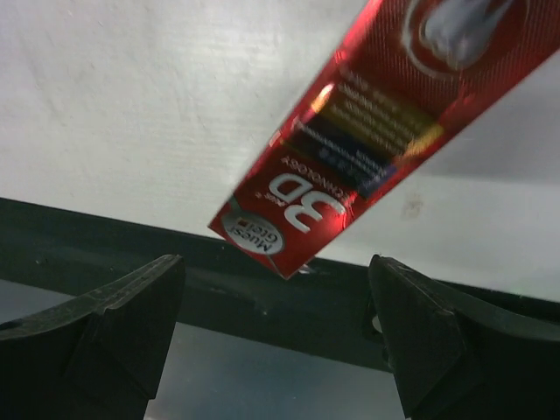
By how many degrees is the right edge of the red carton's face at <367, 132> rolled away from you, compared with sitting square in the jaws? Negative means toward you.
-16
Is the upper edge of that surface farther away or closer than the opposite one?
Closer
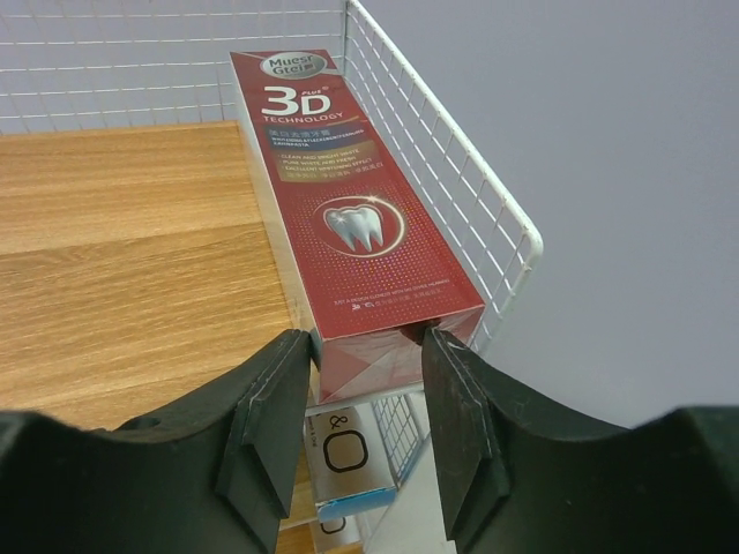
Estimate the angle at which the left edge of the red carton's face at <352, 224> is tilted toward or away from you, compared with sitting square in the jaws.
5° toward
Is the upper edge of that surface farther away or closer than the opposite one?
Farther away
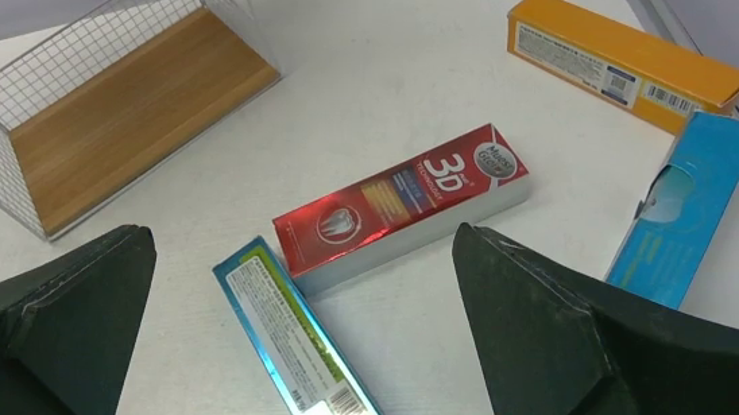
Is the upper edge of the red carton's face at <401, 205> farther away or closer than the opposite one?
Farther away
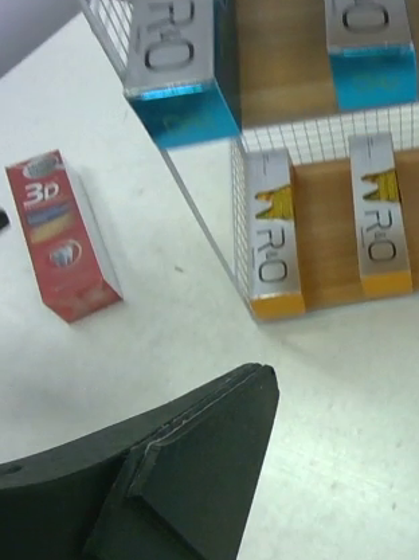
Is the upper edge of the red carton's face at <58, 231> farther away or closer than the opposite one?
Farther away
